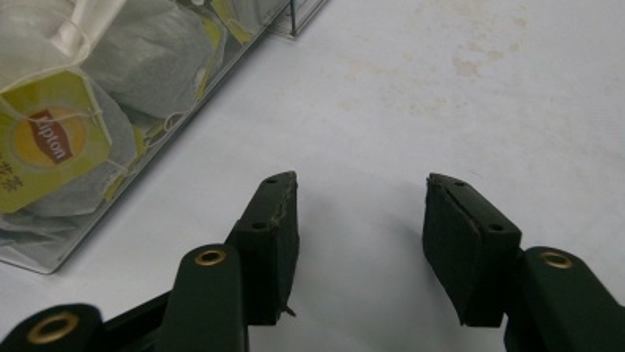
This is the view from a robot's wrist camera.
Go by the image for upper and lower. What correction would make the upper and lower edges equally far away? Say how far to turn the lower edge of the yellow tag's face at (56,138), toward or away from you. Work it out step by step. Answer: Normal (right, down, forward): [0.86, 0.40, -0.31]
Result: turn it 23 deg toward me
